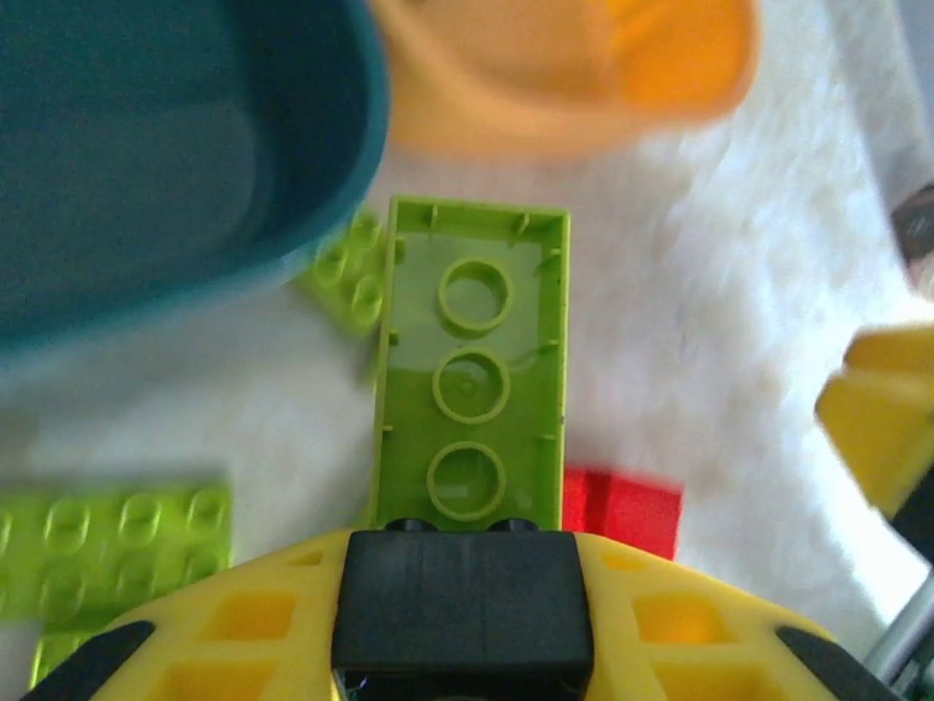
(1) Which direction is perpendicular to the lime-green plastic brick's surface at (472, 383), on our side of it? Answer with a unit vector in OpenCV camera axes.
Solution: (0.14, -0.15, -0.98)
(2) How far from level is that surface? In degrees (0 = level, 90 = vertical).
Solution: 22°
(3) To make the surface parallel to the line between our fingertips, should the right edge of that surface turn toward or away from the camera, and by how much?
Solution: turn it 7° toward the camera
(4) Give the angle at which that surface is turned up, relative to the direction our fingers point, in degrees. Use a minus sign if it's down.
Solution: 34
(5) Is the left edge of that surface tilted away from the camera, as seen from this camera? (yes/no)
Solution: no
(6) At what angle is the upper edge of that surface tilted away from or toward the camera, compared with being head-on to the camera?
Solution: 5° away
